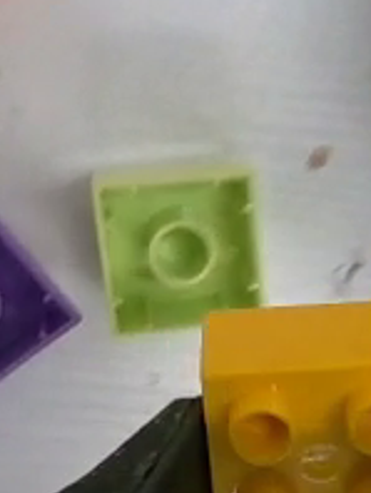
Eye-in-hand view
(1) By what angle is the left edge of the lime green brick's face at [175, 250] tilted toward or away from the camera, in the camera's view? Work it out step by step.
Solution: Normal (right, down, forward): x=0.08, y=0.24, z=-0.97
Result: toward the camera by 4°
